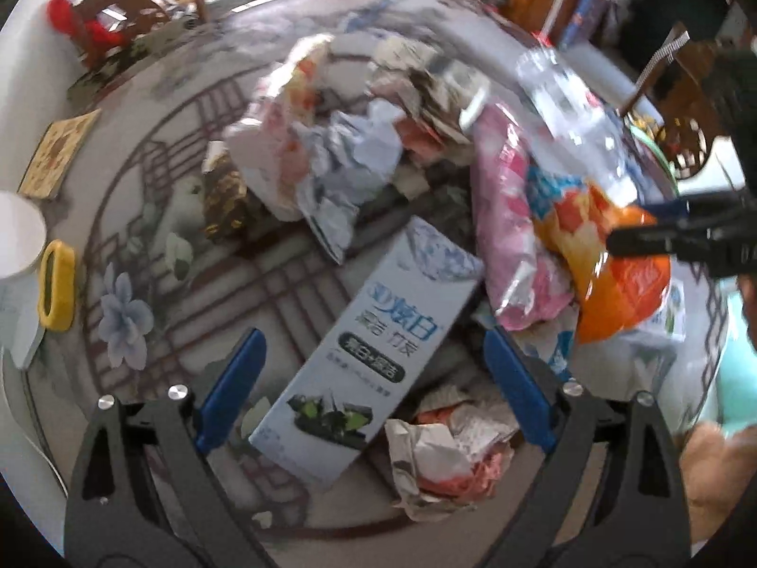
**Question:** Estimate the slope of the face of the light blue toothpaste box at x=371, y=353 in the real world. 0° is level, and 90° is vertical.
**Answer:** 2 degrees

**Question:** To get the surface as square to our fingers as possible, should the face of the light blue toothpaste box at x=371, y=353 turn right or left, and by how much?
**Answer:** turn it 4 degrees left

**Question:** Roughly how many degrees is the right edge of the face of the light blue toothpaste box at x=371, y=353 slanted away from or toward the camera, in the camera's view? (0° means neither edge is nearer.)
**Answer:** 3 degrees away

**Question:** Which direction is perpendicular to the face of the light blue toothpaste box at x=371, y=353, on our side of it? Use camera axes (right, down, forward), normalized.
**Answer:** (0.07, -0.22, -0.97)

